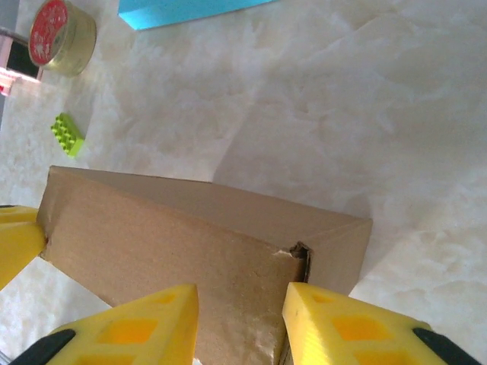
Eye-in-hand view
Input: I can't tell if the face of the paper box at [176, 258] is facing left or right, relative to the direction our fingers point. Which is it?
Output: Left
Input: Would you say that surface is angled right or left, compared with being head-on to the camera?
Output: Left
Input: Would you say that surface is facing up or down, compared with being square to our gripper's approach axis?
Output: Up
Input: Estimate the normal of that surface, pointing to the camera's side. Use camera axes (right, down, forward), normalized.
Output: [-0.50, -0.05, -0.87]
